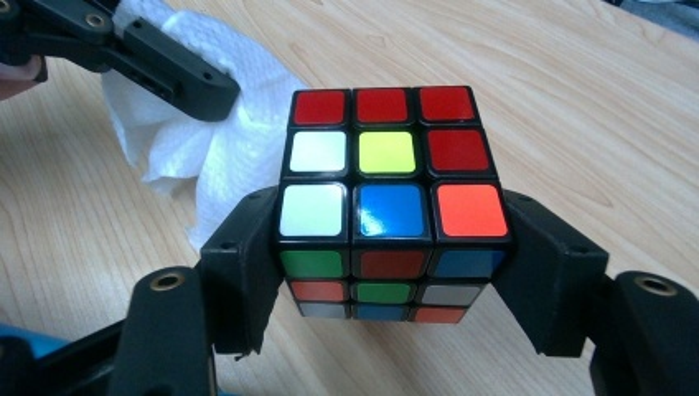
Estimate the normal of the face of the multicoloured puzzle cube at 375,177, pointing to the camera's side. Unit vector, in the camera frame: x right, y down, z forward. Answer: x=-0.04, y=-0.56, z=-0.83
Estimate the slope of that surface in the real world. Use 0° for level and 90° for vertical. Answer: 1 degree
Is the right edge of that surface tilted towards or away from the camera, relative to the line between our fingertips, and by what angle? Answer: 3 degrees towards the camera
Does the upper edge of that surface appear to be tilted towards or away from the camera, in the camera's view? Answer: Away from the camera
